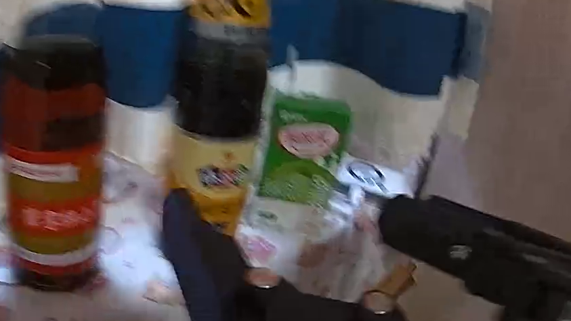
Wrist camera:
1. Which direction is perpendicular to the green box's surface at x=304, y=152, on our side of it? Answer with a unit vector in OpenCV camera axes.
x=0.06, y=0.39, z=-0.92
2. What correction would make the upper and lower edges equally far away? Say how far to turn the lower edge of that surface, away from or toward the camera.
Turn it 22° toward the camera.
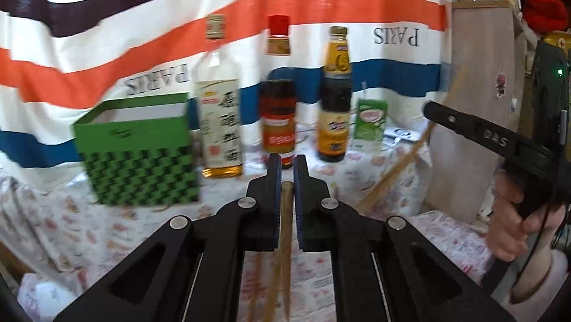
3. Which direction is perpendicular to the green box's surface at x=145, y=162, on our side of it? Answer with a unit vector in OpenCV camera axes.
x=0.36, y=0.49, z=-0.79
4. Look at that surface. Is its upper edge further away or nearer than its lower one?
Nearer.
